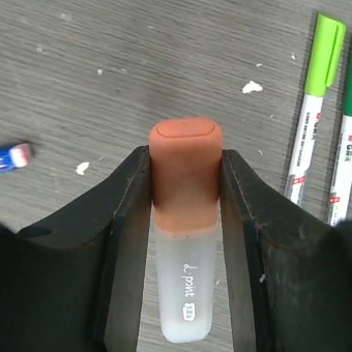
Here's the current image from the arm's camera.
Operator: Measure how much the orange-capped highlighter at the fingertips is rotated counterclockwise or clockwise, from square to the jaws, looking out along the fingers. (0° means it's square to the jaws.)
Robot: CCW by 1°.
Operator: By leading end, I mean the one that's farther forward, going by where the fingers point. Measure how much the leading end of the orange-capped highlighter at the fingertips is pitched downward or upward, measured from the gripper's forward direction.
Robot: Up by 71°.
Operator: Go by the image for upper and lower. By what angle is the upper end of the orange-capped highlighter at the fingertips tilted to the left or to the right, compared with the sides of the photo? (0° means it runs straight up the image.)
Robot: Left by 2°.
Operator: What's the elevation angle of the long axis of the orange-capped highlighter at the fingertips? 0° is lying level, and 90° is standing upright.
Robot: 18°.
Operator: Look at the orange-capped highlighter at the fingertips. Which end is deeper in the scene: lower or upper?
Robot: Lower.
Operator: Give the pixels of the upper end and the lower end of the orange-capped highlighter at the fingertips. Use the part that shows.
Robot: x=182, y=117 and x=190, y=342
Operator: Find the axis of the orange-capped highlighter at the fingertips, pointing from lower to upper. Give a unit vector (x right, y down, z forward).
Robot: (-0.04, -0.76, -0.65)
